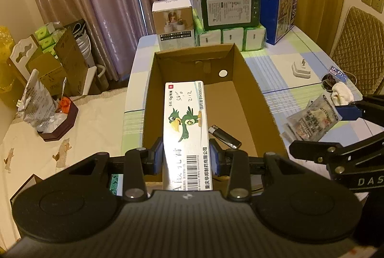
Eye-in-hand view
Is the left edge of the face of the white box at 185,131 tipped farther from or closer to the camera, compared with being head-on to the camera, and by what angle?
2 degrees farther from the camera
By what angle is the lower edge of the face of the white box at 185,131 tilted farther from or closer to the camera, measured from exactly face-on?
23 degrees closer to the camera
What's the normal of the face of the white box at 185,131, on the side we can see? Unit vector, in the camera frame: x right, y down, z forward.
[0.01, -0.41, -0.91]
